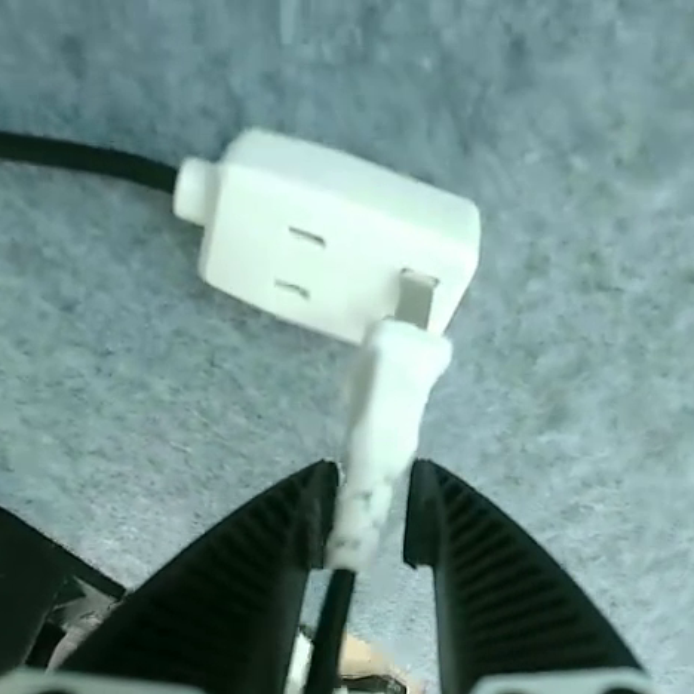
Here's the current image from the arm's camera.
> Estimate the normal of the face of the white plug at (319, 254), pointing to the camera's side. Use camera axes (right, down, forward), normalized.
[-0.17, 0.66, -0.73]
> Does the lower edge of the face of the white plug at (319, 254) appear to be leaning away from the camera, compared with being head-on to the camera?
yes
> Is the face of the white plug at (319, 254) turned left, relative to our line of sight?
yes
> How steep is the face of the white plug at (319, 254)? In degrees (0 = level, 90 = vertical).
3°
